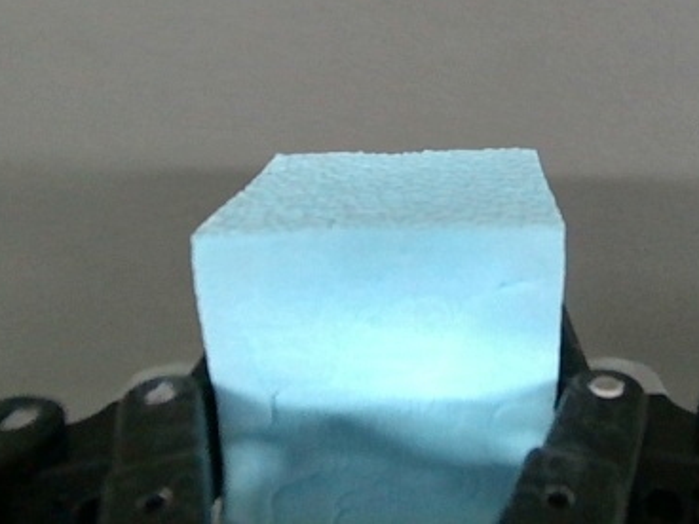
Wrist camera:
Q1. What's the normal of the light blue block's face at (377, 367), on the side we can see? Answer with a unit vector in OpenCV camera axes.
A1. x=-0.11, y=0.43, z=-0.90

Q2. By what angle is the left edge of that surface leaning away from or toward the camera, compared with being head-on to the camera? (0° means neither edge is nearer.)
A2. 5 degrees away from the camera

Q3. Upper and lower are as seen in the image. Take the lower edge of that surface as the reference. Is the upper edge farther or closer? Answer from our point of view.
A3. closer

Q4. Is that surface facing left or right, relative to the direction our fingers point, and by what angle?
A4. 1 degree right

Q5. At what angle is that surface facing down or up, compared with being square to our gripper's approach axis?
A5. 6 degrees down

